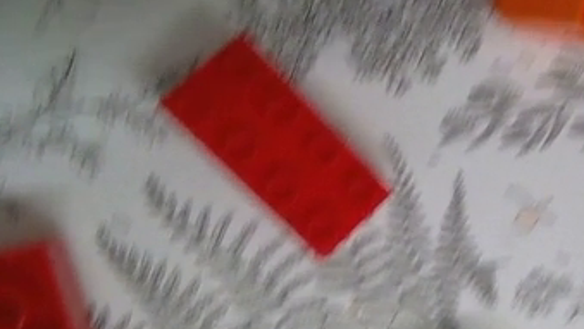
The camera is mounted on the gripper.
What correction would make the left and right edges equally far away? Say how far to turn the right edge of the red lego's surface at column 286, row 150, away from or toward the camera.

Turn it toward the camera by 3 deg

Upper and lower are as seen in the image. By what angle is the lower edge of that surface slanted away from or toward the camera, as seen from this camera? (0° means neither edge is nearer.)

Away by 2 deg

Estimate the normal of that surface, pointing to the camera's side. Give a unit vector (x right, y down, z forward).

x=0.06, y=0.06, z=-1.00

